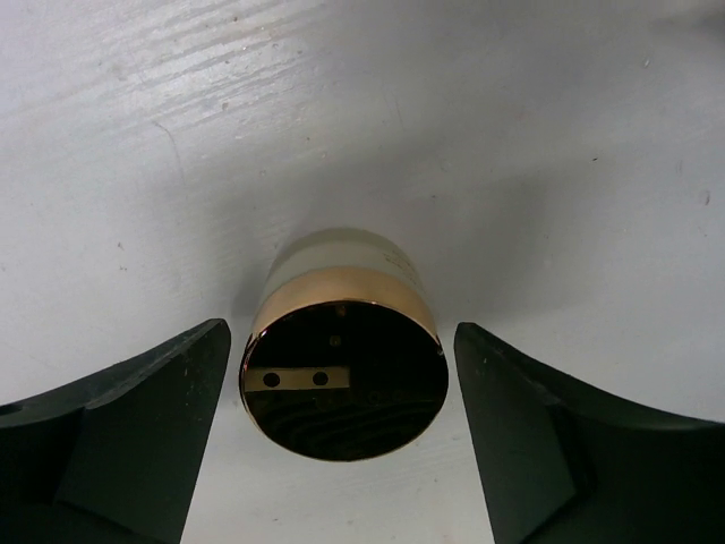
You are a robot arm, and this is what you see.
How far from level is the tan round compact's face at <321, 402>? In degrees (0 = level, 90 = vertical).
11°
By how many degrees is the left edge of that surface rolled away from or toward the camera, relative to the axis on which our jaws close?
Toward by 3°
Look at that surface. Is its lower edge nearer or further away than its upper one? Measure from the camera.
Further away
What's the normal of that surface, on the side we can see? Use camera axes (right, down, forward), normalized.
x=0.06, y=0.27, z=-0.96
